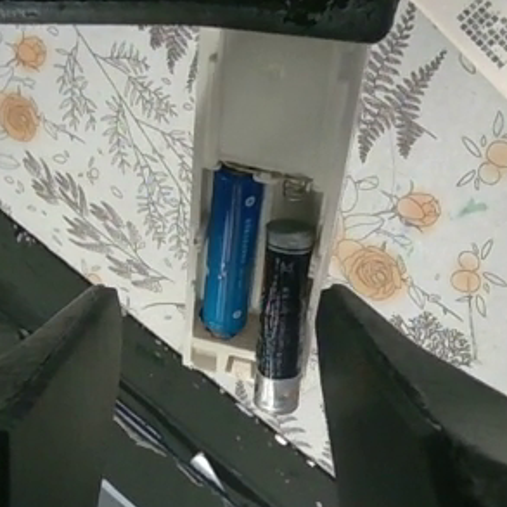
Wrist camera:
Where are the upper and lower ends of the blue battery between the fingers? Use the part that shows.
(241, 170) and (221, 336)
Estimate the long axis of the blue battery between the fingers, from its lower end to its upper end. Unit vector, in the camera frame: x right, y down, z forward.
x=0.11, y=-0.79, z=-0.60
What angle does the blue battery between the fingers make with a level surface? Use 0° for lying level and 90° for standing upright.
10°
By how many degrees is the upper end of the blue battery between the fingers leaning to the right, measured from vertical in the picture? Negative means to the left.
7
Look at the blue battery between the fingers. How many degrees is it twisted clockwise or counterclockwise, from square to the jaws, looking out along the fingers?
Clockwise by 6°
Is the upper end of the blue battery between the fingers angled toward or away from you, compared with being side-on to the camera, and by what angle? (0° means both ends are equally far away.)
Toward me by 37°
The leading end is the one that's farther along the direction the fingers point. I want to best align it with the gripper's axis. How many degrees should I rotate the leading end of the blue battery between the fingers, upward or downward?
Turn it downward by 73°
